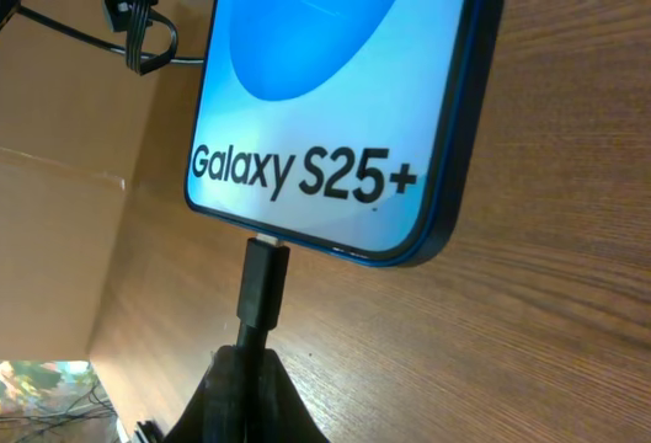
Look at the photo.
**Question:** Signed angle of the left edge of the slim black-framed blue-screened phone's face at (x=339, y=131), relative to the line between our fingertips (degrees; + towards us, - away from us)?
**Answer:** -48

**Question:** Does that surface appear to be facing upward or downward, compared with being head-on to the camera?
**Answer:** Upward

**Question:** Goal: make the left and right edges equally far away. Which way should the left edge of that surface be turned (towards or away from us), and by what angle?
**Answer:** Turn it 39 deg towards us

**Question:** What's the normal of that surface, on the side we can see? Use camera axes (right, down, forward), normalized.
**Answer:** x=-0.62, y=-0.10, z=-0.78

